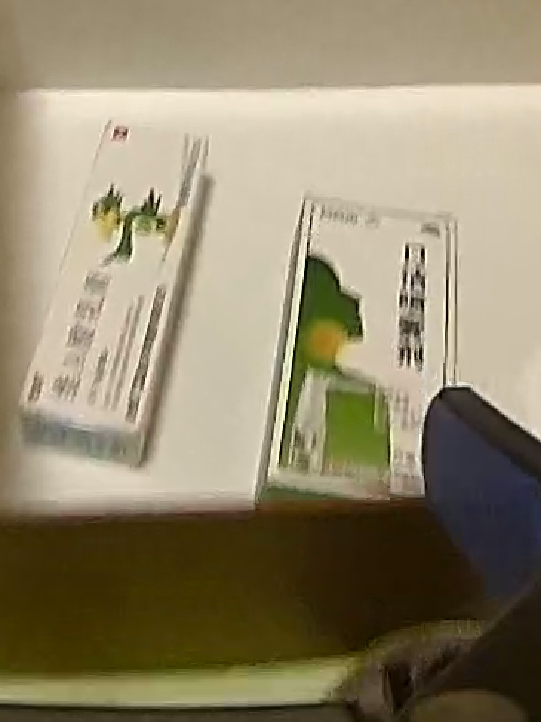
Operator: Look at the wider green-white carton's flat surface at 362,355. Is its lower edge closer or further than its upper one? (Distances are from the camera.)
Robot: Closer.
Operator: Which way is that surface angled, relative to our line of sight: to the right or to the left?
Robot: Right.
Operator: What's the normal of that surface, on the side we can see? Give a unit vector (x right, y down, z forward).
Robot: x=0.11, y=-0.53, z=-0.84
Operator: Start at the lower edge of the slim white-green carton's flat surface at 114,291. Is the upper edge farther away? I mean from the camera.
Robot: Yes.
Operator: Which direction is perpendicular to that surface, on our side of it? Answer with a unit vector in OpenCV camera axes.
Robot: x=0.15, y=-0.52, z=-0.84
